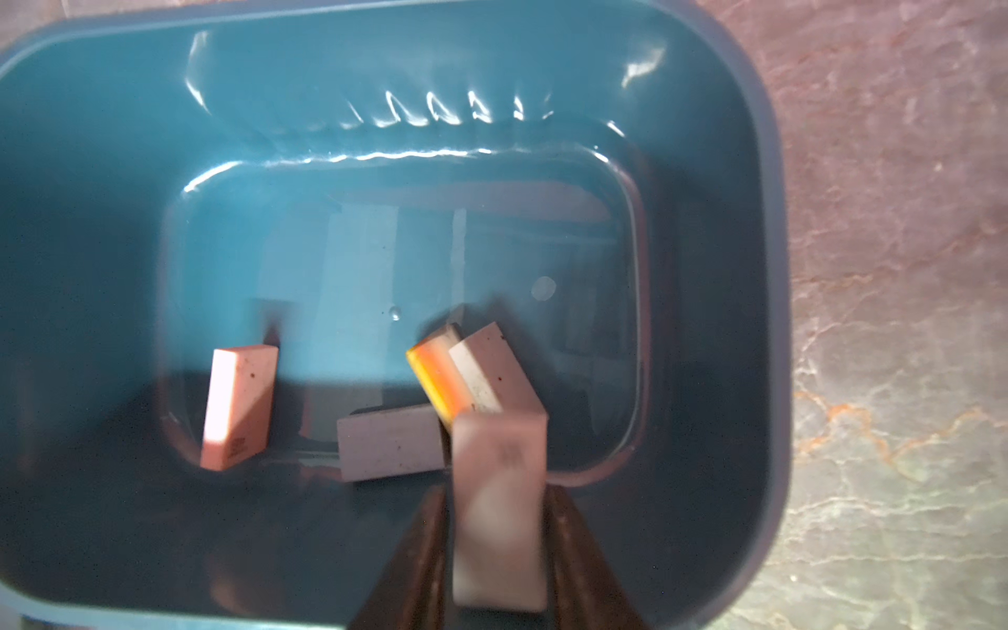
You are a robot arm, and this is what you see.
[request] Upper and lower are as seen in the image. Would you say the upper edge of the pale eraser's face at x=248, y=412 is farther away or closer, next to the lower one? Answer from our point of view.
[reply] closer
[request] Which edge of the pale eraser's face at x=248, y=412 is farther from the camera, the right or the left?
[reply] the right edge
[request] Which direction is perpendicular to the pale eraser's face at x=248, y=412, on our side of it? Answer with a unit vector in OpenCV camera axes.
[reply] x=0.96, y=0.15, z=-0.22
